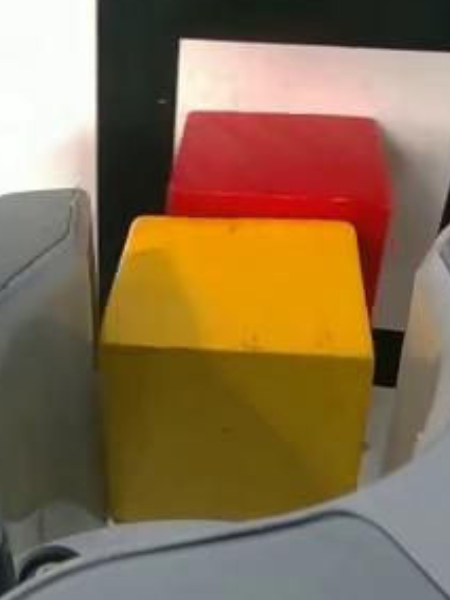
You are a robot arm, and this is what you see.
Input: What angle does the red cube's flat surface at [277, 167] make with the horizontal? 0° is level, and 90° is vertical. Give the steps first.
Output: Normal (right, down, forward): x=0.06, y=-0.82, z=-0.56
Up: x=-0.05, y=0.56, z=-0.83
Result: 90 degrees
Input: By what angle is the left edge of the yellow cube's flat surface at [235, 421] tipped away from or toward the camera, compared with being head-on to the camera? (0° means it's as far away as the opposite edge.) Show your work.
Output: Normal (right, down, forward): x=-0.01, y=0.47, z=-0.88
Result: 0 degrees
